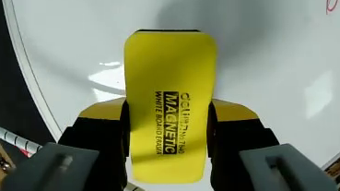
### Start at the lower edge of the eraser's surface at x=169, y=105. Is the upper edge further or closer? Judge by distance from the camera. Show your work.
Normal (right, down, forward): x=0.00, y=0.35, z=-0.94
Result: Closer

